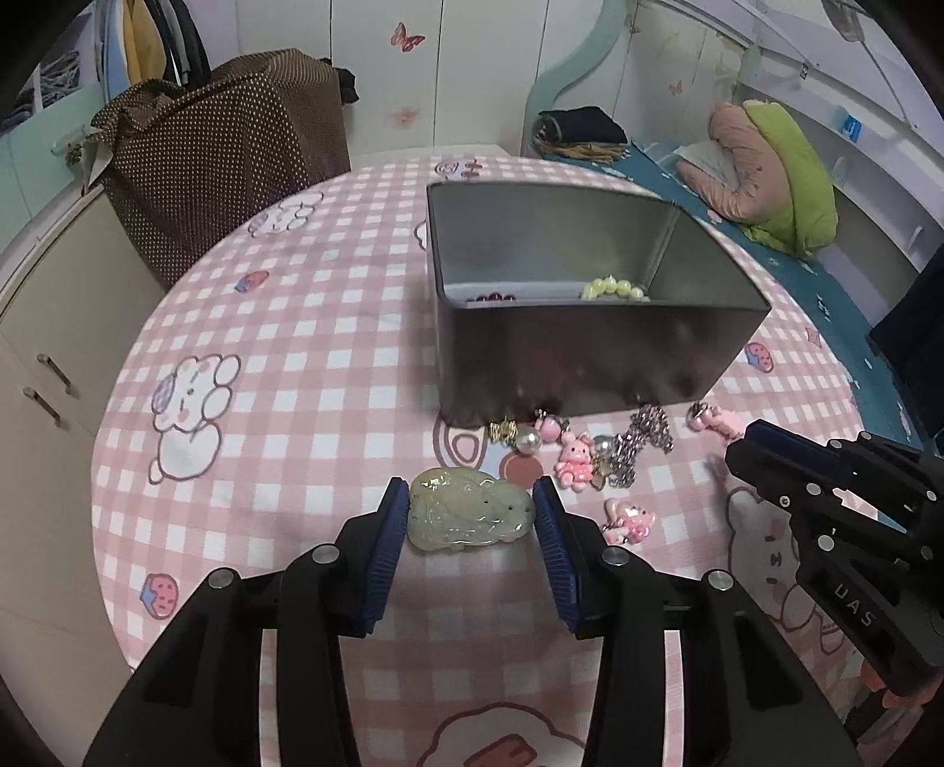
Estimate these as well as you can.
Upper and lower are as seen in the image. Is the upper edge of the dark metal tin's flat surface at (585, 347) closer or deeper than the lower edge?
closer
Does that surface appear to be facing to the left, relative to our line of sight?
no
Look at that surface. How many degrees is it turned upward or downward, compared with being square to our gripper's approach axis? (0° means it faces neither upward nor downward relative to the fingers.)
downward by 40°
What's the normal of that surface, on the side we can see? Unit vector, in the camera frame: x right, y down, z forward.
[0.14, 0.80, -0.59]
